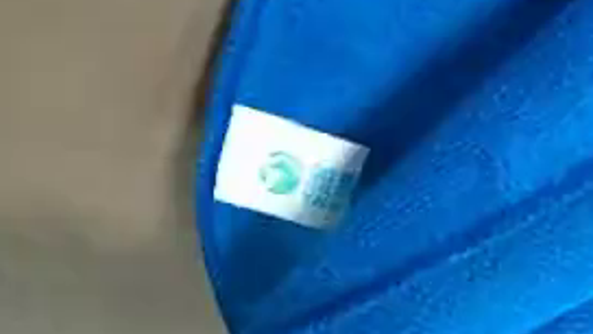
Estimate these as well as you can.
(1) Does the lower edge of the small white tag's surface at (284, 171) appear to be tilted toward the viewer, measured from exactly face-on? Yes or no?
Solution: no
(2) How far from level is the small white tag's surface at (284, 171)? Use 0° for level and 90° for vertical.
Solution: 8°
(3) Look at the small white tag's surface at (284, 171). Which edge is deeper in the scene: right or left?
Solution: right
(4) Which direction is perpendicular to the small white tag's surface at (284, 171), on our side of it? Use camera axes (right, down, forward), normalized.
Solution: [0.34, 0.39, -0.86]
